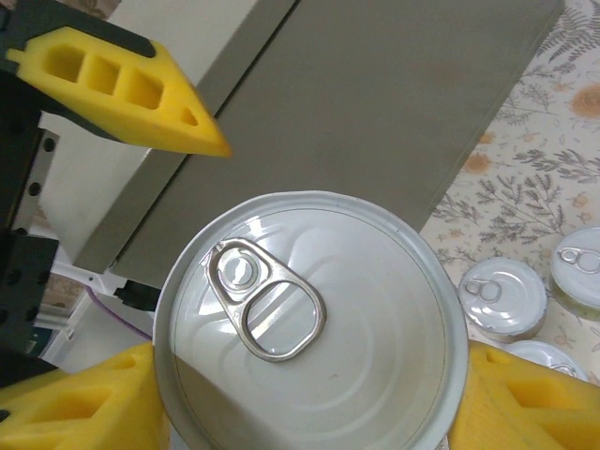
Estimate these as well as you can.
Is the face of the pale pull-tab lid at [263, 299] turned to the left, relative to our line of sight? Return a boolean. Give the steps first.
Normal (right, down, forward): [-0.20, -0.25, -0.95]
Result: True
